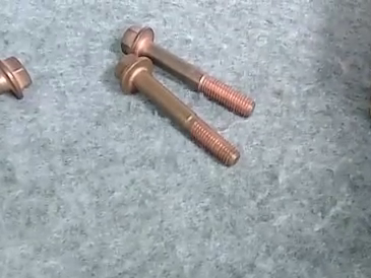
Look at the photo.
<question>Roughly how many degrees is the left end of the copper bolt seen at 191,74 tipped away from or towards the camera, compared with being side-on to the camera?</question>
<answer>Away by 18 deg</answer>
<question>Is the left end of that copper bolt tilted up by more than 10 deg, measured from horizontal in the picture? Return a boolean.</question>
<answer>True</answer>
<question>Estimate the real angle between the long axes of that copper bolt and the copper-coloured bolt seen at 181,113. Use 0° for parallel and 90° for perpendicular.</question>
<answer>12 deg</answer>
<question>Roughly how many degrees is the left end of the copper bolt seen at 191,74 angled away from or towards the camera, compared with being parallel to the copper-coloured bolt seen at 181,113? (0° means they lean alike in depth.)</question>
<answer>Towards by 8 deg</answer>
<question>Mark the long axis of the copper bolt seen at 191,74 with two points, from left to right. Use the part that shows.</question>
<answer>124,32 and 251,113</answer>
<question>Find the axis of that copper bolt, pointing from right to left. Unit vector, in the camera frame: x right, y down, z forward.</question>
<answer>(-0.83, -0.51, 0.25)</answer>
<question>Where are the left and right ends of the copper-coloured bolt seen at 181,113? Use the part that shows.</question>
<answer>120,60 and 236,162</answer>
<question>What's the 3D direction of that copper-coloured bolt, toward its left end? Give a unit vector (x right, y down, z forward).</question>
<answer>(-0.70, -0.61, 0.37)</answer>
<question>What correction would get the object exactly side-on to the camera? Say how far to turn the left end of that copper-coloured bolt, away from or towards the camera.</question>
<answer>Turn it towards the camera by 24 deg</answer>
